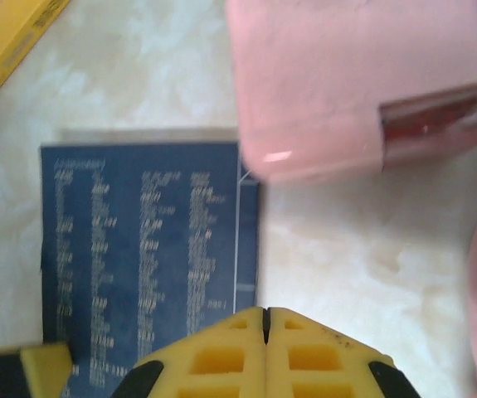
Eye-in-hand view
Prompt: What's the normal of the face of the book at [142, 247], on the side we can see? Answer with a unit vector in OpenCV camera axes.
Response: x=-0.35, y=-0.01, z=-0.94

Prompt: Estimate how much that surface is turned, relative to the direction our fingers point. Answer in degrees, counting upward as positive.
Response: 26

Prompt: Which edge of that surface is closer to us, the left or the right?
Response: right

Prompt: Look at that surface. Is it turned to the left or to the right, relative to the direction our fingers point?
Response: left

